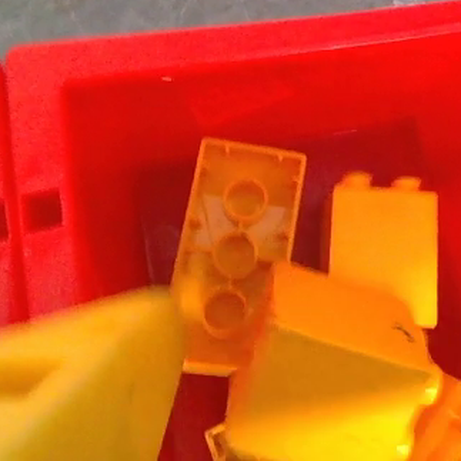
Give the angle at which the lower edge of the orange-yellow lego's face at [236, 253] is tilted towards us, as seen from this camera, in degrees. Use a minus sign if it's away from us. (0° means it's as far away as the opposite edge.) 5
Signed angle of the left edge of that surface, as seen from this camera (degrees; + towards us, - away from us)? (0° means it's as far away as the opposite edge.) 1
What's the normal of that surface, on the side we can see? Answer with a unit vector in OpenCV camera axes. [0.01, -0.12, -0.99]
